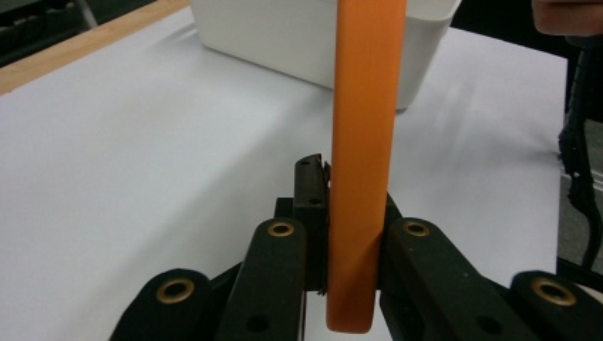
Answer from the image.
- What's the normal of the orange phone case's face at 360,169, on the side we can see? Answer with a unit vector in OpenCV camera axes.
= x=-0.06, y=0.29, z=-0.96
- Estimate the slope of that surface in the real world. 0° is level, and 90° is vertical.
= 57 degrees
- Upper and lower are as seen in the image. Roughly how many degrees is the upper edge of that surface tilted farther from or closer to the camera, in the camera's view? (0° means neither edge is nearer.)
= closer to the camera by 17 degrees
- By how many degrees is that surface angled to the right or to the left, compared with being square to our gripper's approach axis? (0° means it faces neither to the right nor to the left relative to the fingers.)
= to the left by 3 degrees
